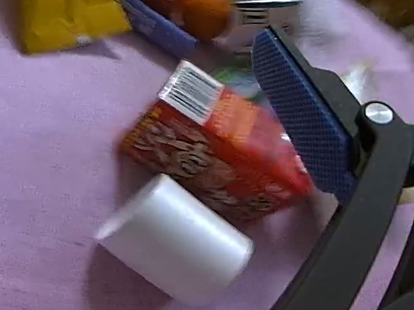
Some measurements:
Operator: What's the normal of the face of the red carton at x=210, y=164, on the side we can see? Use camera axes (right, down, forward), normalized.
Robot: (-0.24, 0.66, -0.71)
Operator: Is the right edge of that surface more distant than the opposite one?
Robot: nope
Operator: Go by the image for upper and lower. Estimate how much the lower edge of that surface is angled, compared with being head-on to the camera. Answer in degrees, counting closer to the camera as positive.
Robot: -44
